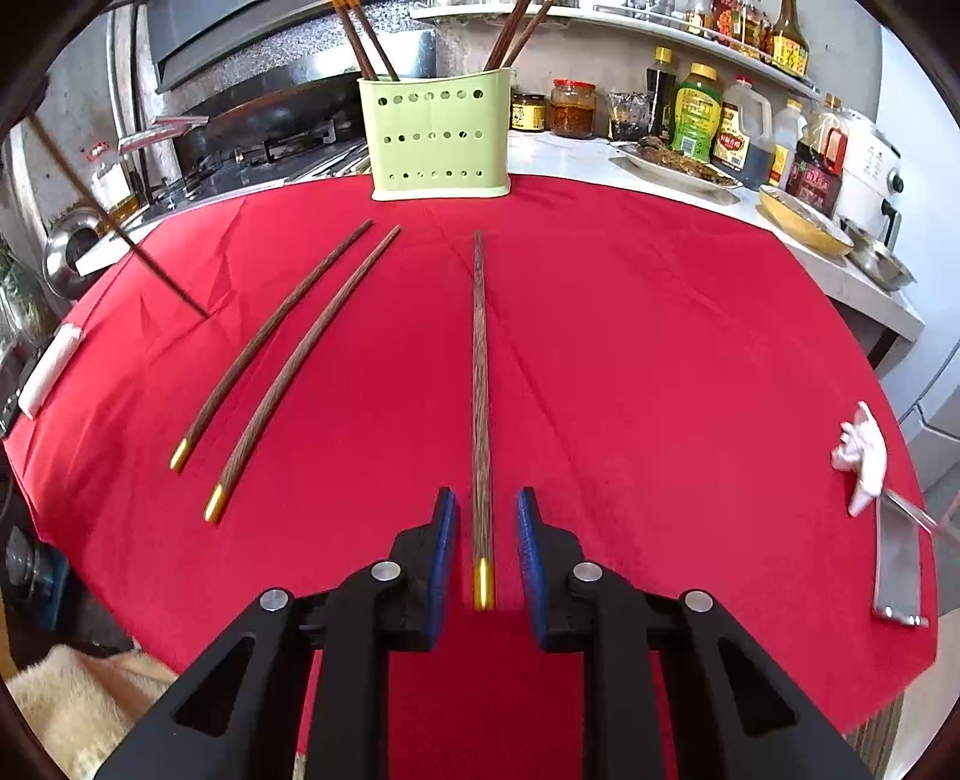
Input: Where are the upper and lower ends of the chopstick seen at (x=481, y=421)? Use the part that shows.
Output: (x=478, y=232) and (x=484, y=611)
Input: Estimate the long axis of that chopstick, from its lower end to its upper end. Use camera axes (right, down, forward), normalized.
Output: [-0.01, -0.77, 0.64]
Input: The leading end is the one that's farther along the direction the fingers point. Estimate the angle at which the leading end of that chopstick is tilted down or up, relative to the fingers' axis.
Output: 38 degrees up
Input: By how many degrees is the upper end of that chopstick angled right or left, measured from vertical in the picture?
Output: 1 degree left
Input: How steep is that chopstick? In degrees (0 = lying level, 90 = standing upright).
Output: 0 degrees
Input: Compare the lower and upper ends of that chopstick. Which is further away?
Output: the upper end
